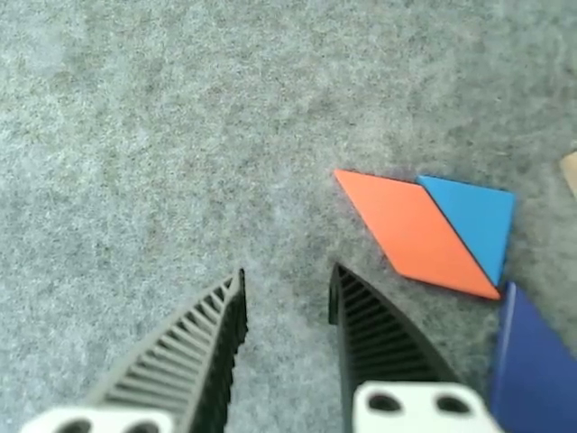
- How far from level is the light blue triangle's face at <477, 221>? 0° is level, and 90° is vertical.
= 7 deg
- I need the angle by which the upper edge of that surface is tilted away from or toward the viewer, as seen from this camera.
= away by 7 deg
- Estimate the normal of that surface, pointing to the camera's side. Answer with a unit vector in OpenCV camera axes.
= (-0.26, -0.14, -0.96)
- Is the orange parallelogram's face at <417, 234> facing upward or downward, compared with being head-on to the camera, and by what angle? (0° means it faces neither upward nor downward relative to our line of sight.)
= up by 5 deg
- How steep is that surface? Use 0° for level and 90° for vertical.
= 6 deg
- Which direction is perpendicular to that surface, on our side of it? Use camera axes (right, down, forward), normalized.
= (-0.22, -0.12, -0.97)
